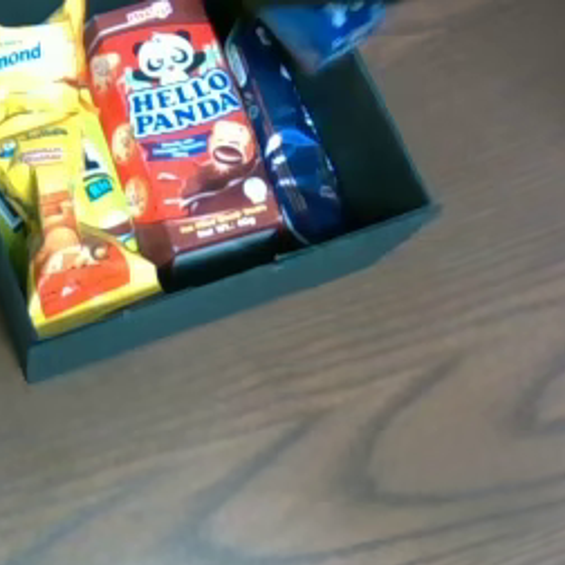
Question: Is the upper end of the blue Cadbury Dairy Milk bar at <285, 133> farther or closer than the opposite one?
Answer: Farther.

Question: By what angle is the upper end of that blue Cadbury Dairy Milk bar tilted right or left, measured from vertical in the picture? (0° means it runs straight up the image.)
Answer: Left by 21°.

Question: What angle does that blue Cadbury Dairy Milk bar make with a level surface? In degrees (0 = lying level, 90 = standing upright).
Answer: 0°.

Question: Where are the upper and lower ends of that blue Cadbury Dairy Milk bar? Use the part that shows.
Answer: <242, 22> and <325, 239>

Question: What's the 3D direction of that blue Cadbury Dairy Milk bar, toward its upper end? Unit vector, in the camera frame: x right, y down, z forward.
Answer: (-0.34, -0.92, 0.22)

